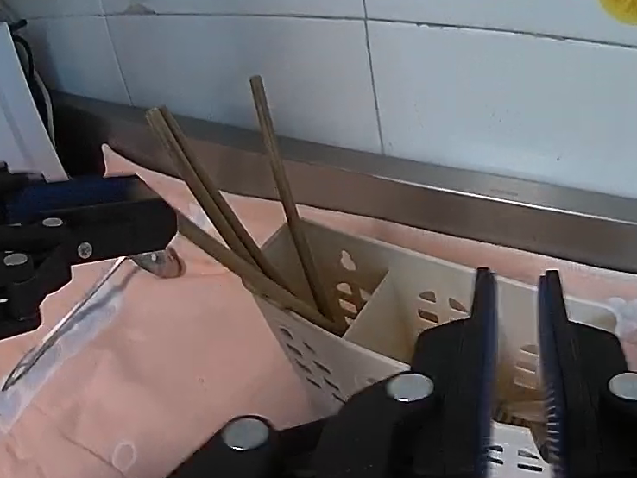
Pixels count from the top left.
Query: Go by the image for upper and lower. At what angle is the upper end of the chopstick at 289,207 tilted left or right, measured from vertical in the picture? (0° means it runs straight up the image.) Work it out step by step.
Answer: Ends: upper 253,75; lower 335,336
Result: left by 18 degrees
